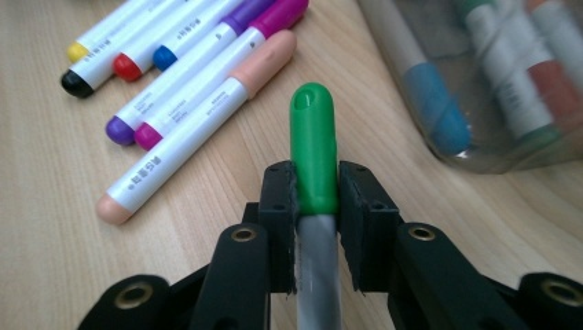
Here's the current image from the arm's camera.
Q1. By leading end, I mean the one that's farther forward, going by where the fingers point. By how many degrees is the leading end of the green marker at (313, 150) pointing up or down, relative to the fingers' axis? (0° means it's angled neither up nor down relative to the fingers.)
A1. 55° up.

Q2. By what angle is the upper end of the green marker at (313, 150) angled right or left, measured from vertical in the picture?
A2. 4° left.

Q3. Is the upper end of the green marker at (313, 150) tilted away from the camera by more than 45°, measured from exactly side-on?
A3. No.

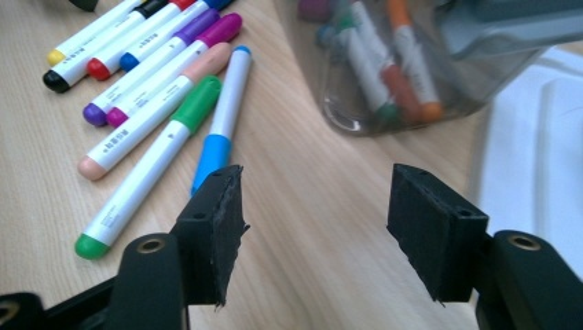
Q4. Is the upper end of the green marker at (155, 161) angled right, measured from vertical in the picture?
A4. Yes.

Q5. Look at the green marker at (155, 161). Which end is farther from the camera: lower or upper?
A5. Upper.

